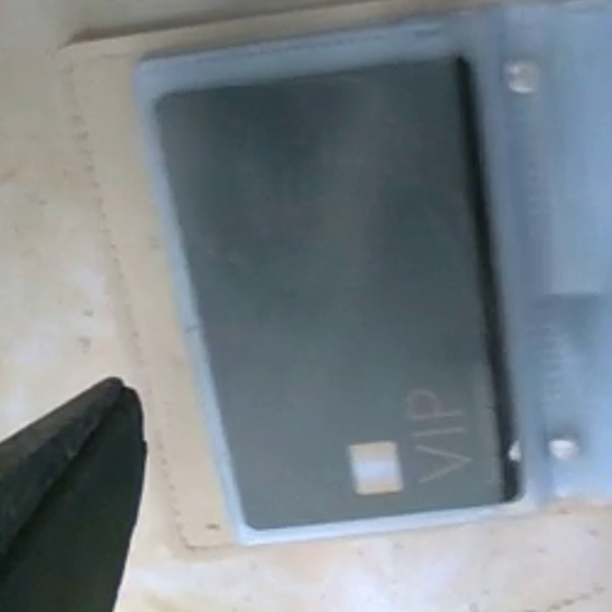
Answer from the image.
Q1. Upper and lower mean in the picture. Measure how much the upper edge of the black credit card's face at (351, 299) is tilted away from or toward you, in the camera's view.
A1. toward me by 22°

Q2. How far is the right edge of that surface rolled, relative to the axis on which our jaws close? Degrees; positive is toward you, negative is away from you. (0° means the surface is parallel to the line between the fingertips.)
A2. 0

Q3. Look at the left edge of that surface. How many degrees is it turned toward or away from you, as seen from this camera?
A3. away from me by 4°

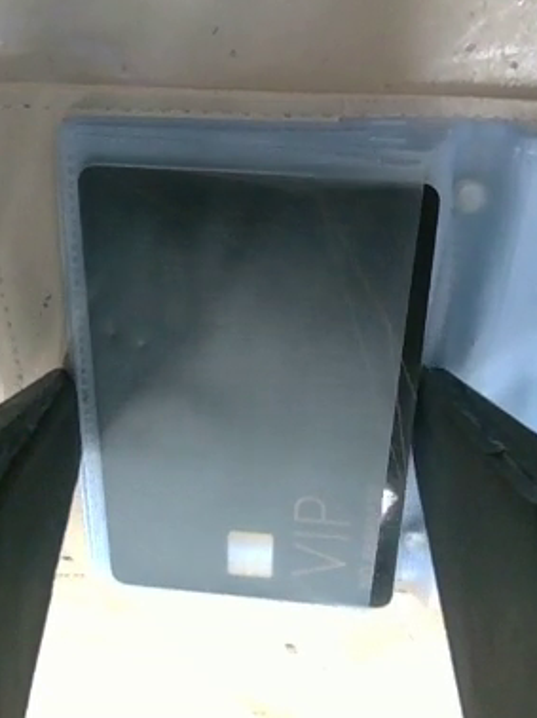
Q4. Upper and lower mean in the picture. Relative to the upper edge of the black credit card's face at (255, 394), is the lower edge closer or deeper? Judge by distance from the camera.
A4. deeper

